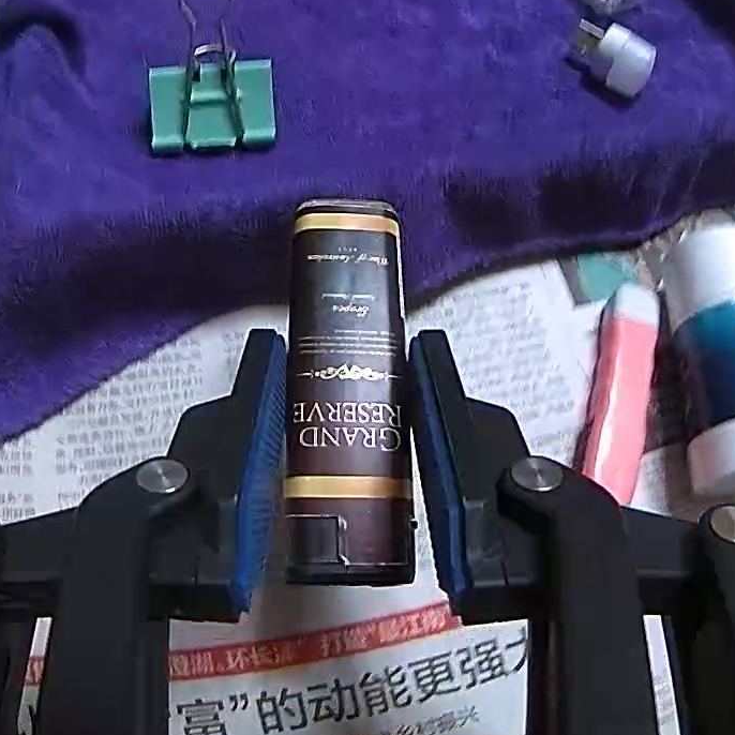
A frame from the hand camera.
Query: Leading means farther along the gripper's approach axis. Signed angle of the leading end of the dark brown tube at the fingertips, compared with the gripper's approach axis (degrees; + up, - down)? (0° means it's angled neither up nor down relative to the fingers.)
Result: 43
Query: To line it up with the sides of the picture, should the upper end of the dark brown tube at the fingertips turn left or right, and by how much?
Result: 0 degrees
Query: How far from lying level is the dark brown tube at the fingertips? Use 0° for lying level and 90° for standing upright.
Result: 8 degrees
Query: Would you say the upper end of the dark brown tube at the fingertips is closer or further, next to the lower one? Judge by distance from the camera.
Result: Further
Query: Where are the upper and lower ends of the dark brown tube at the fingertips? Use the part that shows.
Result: (348,200) and (348,584)
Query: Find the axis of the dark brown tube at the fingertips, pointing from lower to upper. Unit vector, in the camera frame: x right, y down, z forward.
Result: x=-0.01, y=-0.96, z=0.28
